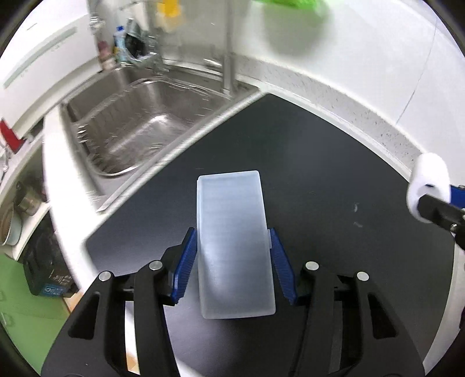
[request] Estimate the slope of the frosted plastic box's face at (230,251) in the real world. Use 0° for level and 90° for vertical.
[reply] 7 degrees
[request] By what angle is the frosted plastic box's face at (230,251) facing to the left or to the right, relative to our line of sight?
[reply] to the left by 1 degree
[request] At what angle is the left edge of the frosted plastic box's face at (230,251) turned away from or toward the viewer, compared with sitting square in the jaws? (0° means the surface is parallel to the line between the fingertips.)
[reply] away from the viewer by 2 degrees
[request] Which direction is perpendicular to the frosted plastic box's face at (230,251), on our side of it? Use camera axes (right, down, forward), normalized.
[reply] x=-0.01, y=-0.42, z=-0.91
